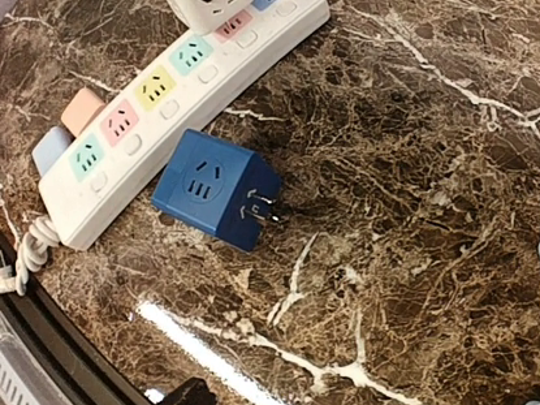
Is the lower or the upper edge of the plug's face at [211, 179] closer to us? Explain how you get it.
Normal (right, down, forward): (-0.34, -0.29, -0.90)
Result: The lower edge
